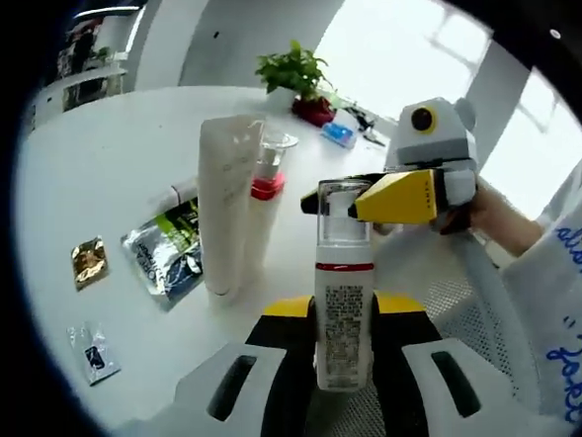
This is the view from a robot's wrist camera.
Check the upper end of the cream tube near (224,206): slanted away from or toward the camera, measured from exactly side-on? Toward
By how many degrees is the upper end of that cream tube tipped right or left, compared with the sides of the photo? 3 deg right
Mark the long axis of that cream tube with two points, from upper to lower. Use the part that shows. (237,113) and (226,301)
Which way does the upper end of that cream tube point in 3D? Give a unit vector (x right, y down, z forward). x=0.23, y=-0.77, z=-0.59
